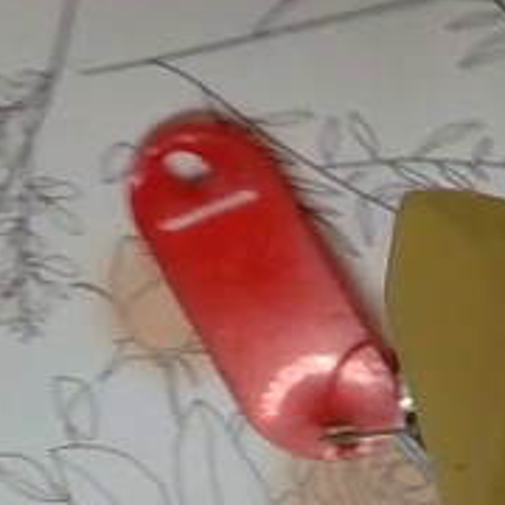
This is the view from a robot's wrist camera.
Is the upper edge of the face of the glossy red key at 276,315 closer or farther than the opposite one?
Closer
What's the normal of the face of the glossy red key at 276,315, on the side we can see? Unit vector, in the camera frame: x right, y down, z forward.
(-0.12, 0.48, -0.87)
